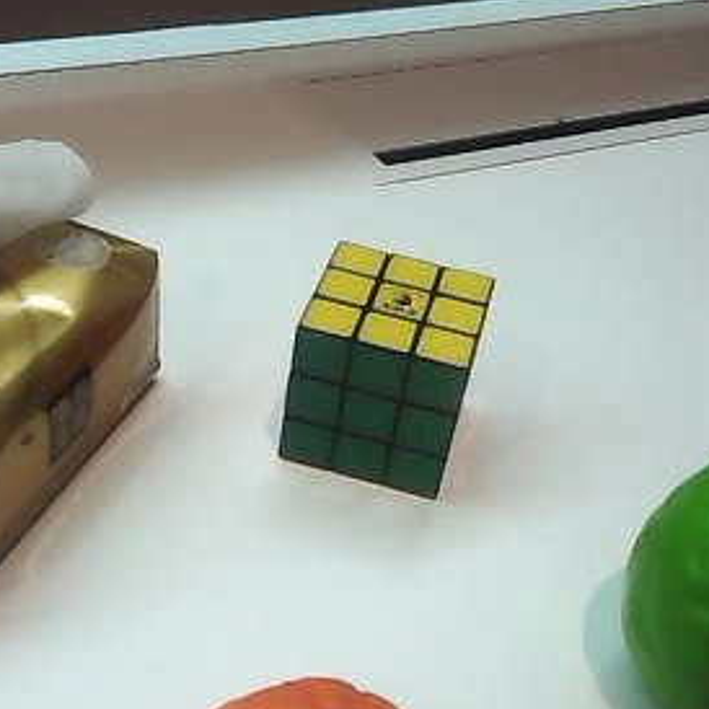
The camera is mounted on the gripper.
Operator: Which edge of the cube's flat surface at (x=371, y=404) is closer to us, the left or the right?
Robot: Right.
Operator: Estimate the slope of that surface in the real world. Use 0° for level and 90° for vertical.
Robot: 90 degrees.
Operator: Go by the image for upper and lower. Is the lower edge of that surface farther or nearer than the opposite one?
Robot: Farther.
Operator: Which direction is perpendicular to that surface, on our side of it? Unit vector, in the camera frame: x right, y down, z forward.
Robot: [-0.22, 0.56, -0.80]
